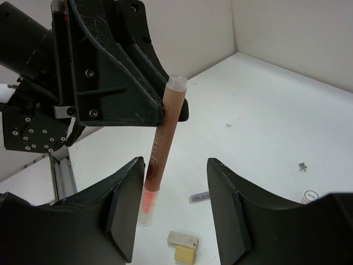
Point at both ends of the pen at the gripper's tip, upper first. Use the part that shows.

179,76 and 142,225

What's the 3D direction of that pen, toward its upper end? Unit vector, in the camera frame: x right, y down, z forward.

(0.24, -0.84, -0.48)

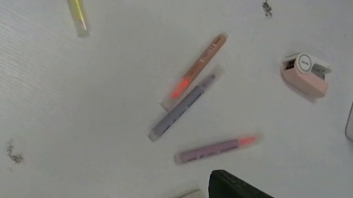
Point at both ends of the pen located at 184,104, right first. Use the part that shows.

221,68 and 150,139

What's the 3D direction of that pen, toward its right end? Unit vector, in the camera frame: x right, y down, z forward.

(0.61, -0.60, 0.51)

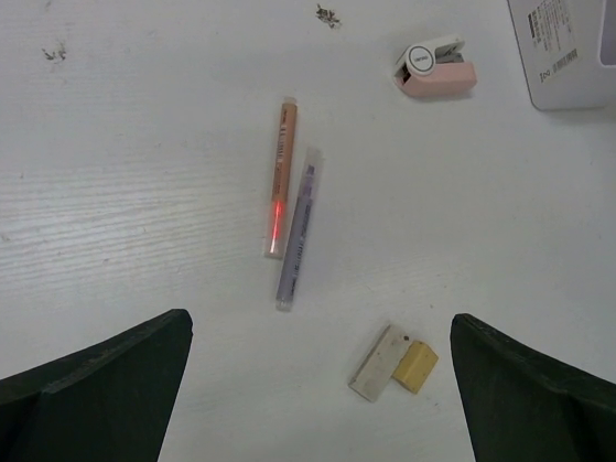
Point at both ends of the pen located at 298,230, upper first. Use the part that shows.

316,149 and 282,310

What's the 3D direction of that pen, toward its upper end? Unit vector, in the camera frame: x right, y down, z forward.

(0.19, -0.93, 0.31)

